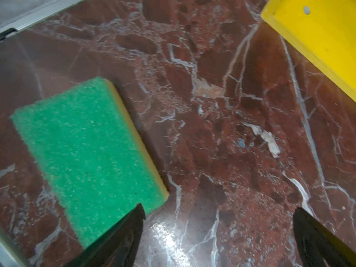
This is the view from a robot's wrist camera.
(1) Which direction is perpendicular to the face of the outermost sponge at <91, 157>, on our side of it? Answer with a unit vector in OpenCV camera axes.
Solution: [-0.02, -0.04, -1.00]
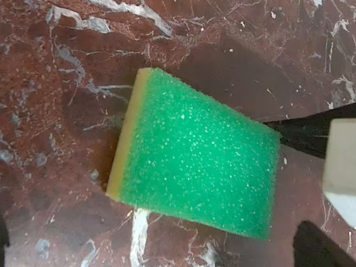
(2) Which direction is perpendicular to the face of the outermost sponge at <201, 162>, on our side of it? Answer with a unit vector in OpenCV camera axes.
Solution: [0.59, 0.06, -0.80]
